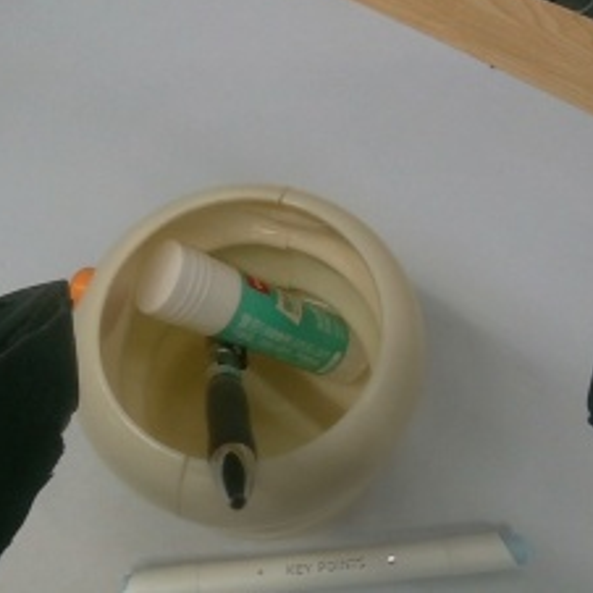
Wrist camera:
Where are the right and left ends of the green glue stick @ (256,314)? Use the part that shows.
(369,357) and (144,271)
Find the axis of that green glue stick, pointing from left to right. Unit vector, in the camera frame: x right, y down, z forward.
(0.72, 0.31, 0.62)
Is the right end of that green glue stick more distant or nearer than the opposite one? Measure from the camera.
more distant
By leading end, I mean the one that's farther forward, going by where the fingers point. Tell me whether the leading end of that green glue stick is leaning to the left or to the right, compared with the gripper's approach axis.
to the right
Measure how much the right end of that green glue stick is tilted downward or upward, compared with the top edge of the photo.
downward by 21 degrees
